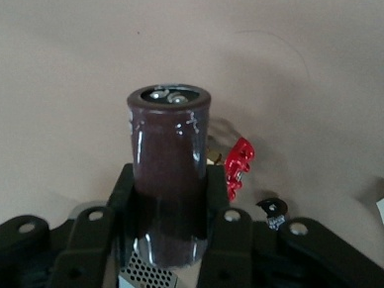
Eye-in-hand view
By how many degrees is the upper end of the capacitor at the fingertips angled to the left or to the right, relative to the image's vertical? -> Left by 3°.
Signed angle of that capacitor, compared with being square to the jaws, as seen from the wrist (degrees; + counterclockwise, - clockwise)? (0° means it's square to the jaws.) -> 1
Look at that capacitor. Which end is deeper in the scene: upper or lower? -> Lower.
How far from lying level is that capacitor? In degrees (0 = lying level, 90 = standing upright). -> 5°.
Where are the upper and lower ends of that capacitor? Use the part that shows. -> 163,84 and 174,268
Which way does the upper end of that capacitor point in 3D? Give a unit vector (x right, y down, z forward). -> x=-0.05, y=-0.92, z=-0.38
